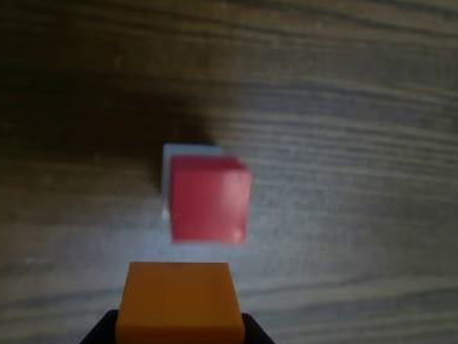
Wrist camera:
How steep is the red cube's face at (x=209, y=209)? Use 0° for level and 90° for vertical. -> 3 degrees
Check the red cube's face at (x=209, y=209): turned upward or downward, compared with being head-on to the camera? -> down
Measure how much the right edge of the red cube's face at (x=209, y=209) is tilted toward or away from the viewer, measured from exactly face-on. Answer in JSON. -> {"direction": "away", "degrees": 5}
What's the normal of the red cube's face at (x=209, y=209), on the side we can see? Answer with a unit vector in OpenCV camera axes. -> [0.13, 0.21, -0.97]
